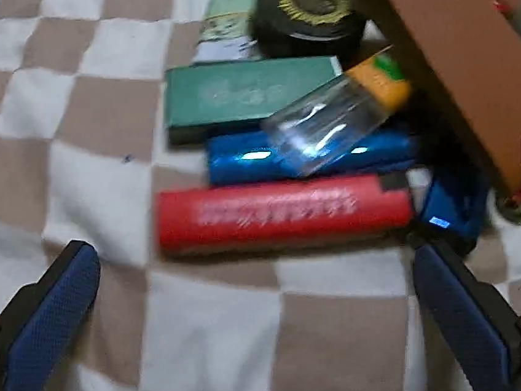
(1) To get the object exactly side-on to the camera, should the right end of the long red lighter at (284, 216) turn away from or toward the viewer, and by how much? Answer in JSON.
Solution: {"turn": "toward", "degrees": 5}
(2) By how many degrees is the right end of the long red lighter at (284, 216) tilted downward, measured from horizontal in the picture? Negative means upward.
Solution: -6
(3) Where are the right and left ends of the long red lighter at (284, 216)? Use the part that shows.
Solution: (413, 199) and (153, 226)
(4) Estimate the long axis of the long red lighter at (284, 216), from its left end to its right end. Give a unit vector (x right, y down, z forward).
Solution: x=1.00, y=-0.09, z=0.02
